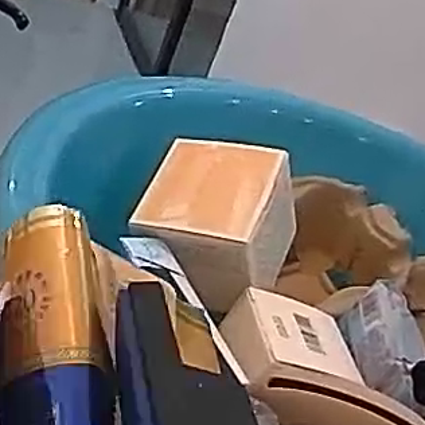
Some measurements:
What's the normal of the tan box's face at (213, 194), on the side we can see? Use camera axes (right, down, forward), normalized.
x=-0.12, y=-0.66, z=-0.74
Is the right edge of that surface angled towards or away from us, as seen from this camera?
towards
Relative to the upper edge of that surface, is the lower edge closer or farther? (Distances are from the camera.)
closer
